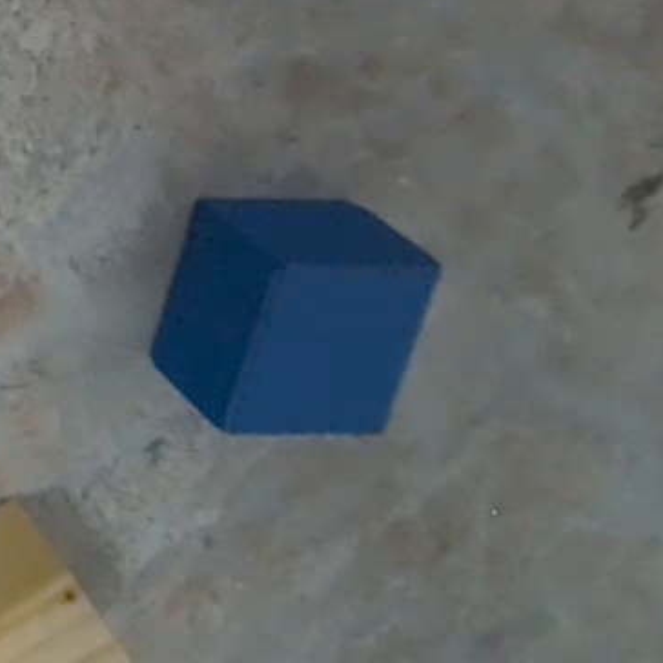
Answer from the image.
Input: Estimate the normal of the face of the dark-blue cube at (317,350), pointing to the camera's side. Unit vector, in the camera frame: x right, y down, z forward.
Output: (0.63, 0.55, -0.54)
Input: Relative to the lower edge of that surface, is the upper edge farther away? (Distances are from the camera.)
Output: No.
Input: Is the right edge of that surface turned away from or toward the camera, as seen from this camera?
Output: Away.
